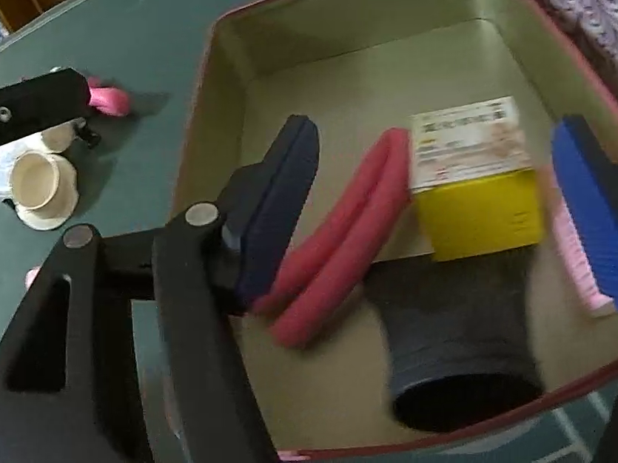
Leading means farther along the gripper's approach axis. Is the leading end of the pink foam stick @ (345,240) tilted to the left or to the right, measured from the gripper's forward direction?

right

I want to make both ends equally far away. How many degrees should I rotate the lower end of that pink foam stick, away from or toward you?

turn it 6 degrees away from me

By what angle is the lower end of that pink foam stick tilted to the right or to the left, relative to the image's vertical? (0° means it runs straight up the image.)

33 degrees left

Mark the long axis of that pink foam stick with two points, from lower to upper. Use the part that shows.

(276,344) and (413,133)

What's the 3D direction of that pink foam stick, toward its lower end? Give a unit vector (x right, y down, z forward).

(-0.56, 0.83, -0.06)

